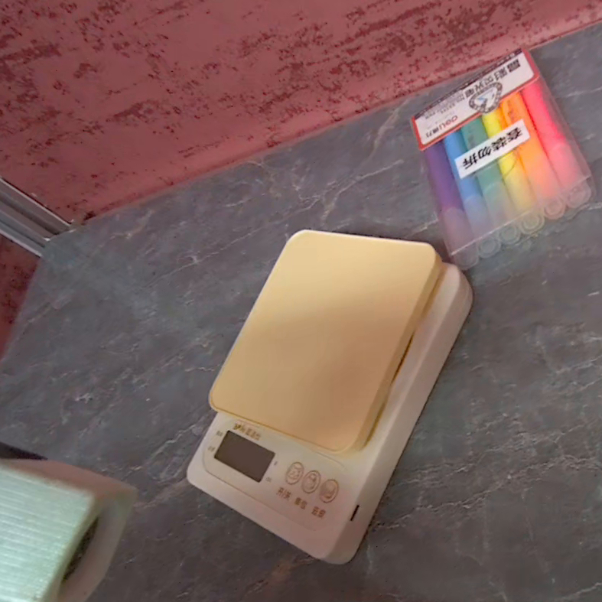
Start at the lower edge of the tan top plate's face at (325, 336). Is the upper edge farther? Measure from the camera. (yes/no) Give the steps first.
Normal (right, down, forward): (-0.64, -0.51, -0.58)
Result: yes

